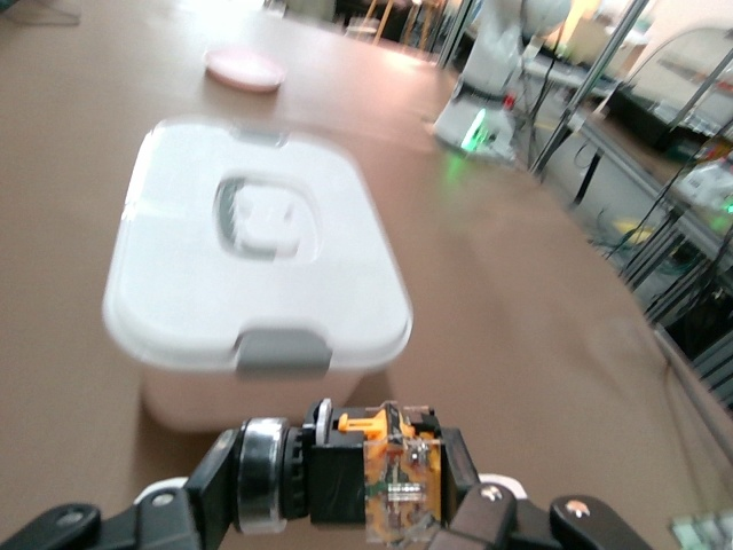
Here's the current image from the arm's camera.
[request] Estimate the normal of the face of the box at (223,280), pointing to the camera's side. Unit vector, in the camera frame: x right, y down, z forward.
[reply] [0.30, -0.71, -0.64]
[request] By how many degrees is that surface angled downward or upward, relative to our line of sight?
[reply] 45 degrees upward
